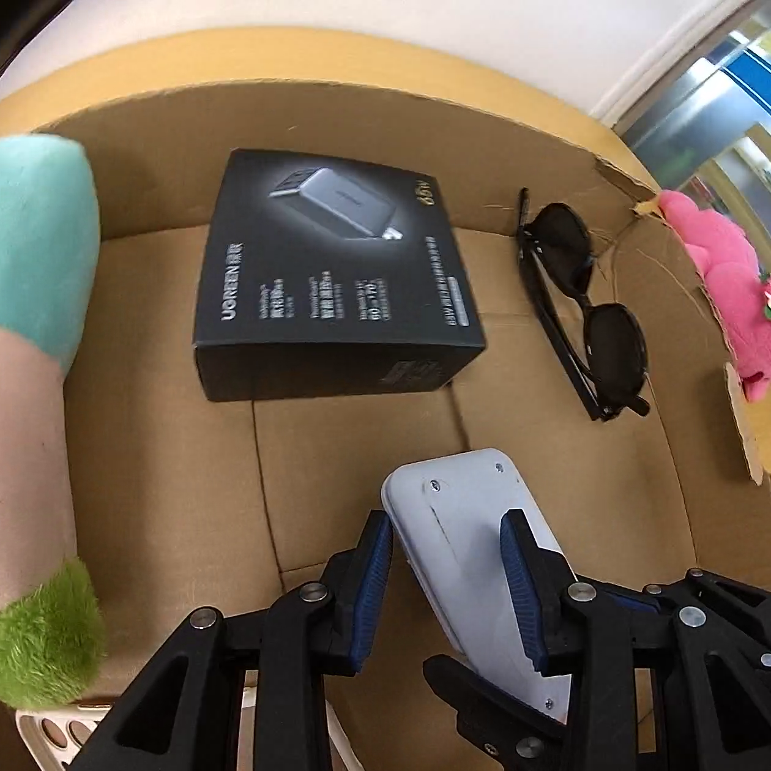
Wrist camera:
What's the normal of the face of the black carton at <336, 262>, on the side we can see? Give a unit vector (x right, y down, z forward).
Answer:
(0.33, -0.37, -0.87)
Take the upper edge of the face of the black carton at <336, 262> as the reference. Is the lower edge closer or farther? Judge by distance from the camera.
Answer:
closer
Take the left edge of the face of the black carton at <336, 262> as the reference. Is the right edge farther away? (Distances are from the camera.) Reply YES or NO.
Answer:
YES
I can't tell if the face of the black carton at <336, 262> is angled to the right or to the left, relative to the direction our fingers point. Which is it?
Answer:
to the right
